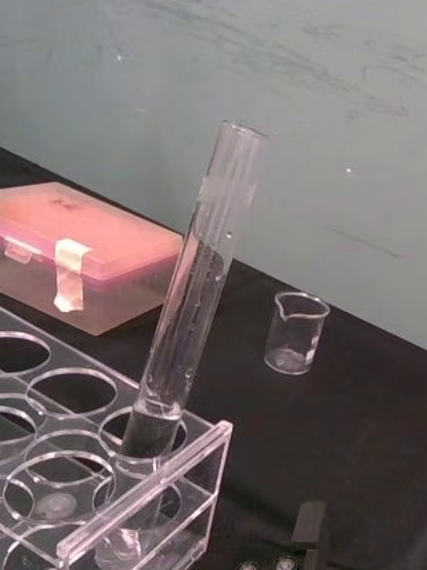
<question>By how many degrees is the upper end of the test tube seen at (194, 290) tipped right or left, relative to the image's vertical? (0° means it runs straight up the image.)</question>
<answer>Right by 18°.</answer>
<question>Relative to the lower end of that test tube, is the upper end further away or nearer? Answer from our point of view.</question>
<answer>Nearer.</answer>
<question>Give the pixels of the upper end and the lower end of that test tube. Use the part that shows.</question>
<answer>(247, 127) and (141, 459)</answer>
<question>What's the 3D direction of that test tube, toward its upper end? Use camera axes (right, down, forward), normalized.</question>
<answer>(0.30, -0.93, -0.21)</answer>
